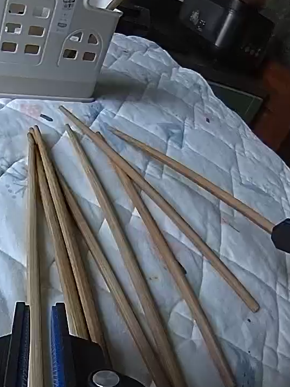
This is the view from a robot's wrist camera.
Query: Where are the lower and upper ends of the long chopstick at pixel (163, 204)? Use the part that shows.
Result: (257, 311) and (59, 106)
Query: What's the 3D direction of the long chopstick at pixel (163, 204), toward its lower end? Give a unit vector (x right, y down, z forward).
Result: [0.67, 0.67, -0.33]
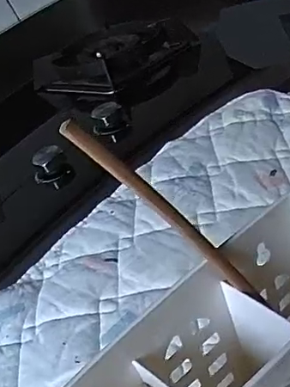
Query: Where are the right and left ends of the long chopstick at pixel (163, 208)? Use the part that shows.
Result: (257, 300) and (62, 124)
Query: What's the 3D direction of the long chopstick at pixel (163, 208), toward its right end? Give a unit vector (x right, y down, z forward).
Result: [0.69, 0.65, 0.33]
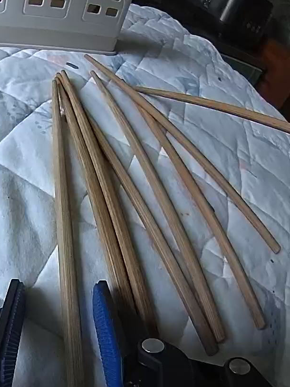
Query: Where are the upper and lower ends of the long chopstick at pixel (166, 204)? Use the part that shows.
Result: (94, 74) and (221, 341)
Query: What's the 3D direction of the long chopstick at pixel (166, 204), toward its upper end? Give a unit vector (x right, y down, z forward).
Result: [-0.37, -0.78, 0.50]
